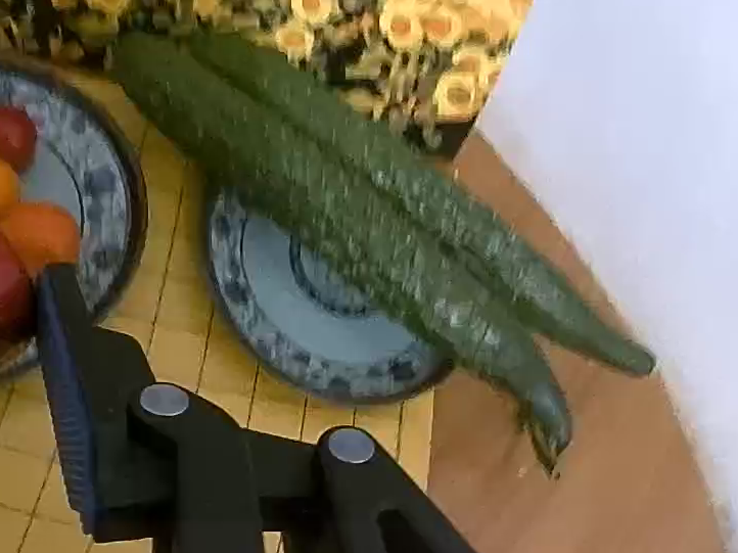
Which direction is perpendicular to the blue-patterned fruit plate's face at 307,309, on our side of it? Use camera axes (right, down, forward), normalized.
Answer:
[0.42, -0.47, -0.78]
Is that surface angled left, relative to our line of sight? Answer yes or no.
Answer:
No
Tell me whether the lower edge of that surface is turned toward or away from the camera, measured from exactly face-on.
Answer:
Toward the camera
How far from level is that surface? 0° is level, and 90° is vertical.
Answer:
0 degrees
